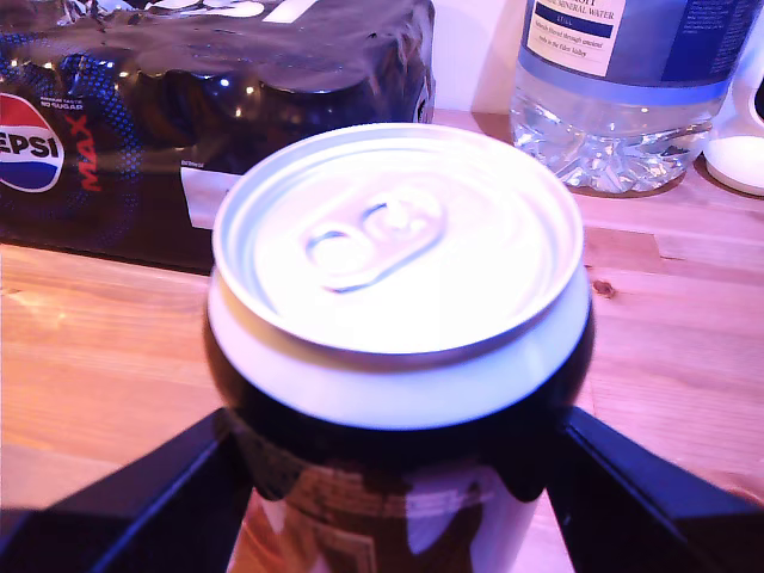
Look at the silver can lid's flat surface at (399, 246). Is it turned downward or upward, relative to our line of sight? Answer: Up
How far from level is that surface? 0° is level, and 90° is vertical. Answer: 7 deg
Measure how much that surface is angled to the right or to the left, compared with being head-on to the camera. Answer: 1 deg left
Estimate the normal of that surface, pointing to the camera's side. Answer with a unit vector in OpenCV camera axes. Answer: [-0.04, -0.68, -0.73]
